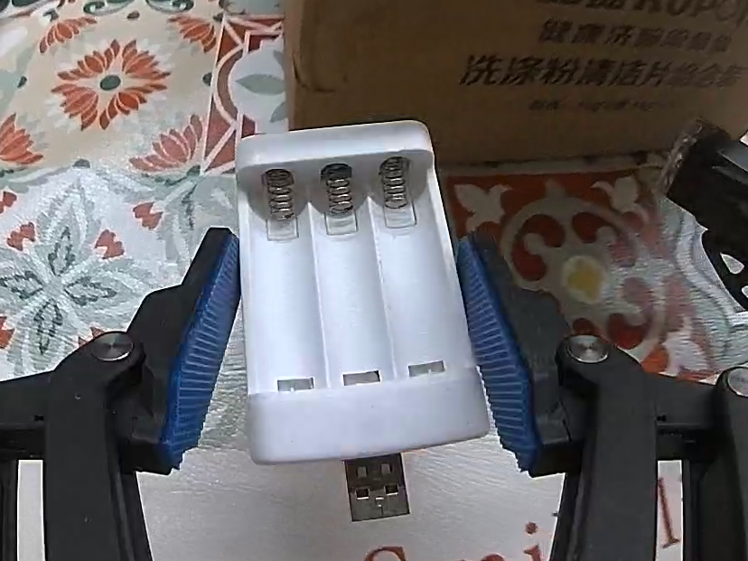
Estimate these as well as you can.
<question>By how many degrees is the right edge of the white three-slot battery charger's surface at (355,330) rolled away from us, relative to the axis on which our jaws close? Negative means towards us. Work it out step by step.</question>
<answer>Normal (right, down, forward): (0.04, -0.36, -0.93)
Line between the fingertips: (1.00, -0.01, 0.06)
Result: -1</answer>
